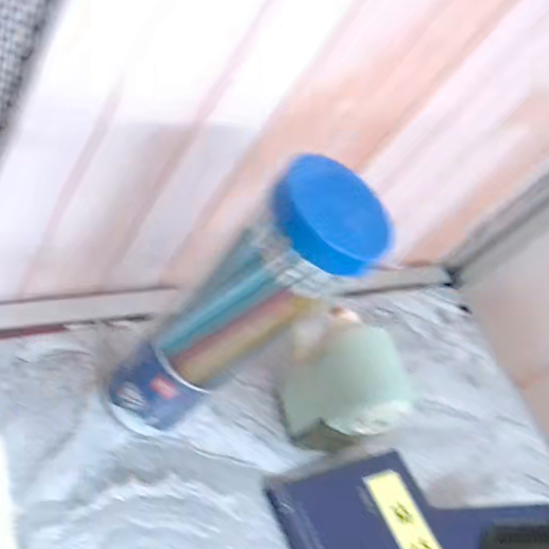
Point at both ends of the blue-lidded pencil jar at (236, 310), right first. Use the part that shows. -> (367, 185) and (121, 420)
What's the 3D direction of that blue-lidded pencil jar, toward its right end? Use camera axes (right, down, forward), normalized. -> (0.61, -0.57, -0.56)
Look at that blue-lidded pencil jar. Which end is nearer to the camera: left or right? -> Right.
